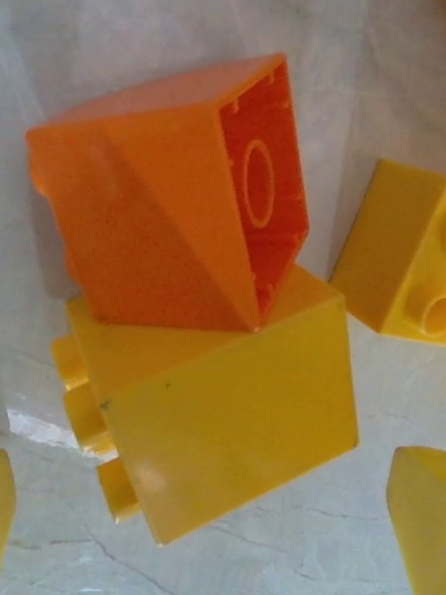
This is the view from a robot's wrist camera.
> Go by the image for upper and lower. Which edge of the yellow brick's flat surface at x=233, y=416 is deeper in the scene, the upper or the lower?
the lower edge
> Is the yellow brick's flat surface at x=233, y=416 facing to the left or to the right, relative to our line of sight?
right
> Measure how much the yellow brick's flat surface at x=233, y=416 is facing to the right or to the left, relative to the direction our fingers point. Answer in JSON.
{"direction": "right", "degrees": 20}
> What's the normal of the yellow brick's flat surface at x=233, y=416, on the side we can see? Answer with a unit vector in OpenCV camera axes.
x=0.39, y=0.40, z=-0.83
